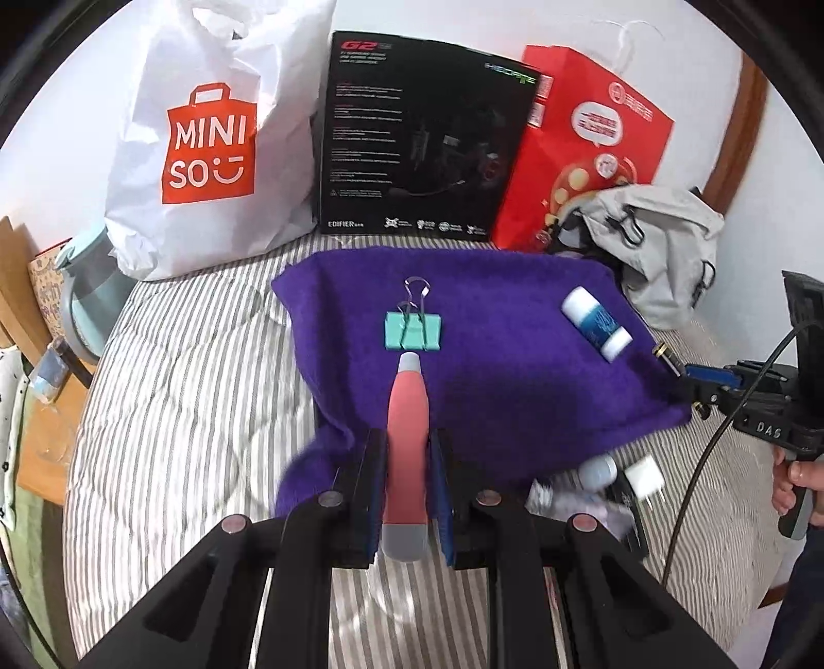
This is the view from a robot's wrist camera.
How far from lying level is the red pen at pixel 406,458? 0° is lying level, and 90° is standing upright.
4°
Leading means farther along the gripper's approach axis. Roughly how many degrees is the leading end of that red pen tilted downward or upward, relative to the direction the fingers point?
Upward by 42°
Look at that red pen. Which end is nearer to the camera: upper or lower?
The lower end
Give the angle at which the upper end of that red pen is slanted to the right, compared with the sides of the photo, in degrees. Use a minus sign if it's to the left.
1
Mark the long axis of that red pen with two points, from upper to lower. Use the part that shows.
408,352 and 404,562
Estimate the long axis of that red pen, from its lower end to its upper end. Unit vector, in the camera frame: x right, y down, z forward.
[0.01, -0.80, 0.60]
